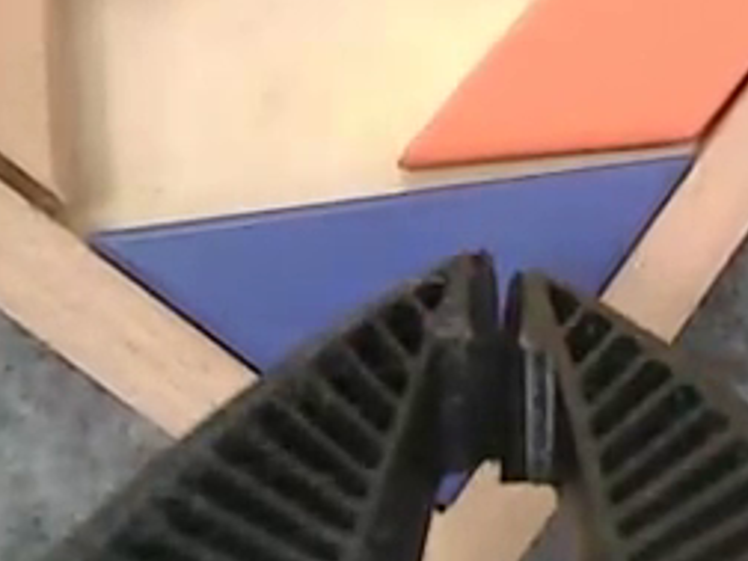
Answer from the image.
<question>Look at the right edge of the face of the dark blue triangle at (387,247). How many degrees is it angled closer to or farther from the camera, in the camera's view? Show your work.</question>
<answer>Normal (right, down, forward): x=0.02, y=-0.04, z=-1.00
Result: Farther by 2°.</answer>
